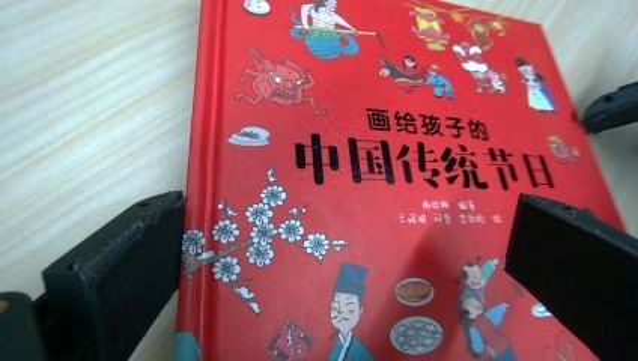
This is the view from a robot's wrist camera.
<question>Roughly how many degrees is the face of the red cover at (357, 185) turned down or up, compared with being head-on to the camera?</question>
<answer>Up by 21 deg</answer>
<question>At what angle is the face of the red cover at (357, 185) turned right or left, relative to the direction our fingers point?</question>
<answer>Right by 17 deg</answer>
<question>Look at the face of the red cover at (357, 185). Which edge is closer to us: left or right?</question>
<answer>Left</answer>
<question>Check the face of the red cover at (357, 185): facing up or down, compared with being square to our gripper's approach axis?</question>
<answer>Up</answer>
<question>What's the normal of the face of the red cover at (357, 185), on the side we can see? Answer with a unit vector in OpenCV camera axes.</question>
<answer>x=0.23, y=-0.36, z=-0.90</answer>
